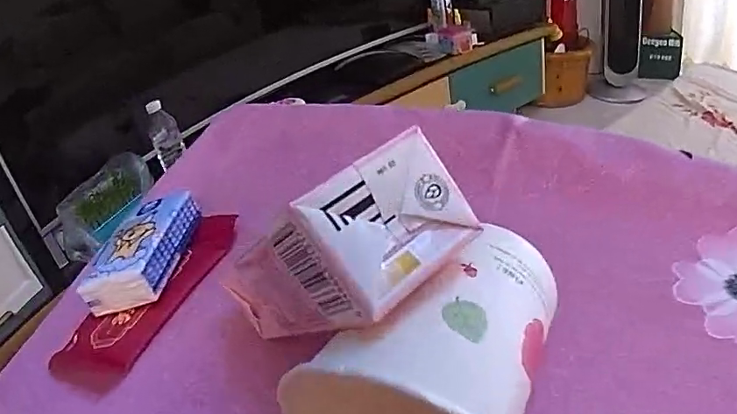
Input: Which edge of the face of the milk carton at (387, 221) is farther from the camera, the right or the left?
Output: Right
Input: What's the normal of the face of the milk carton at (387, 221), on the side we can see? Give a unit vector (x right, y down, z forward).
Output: [0.44, -0.23, -0.87]
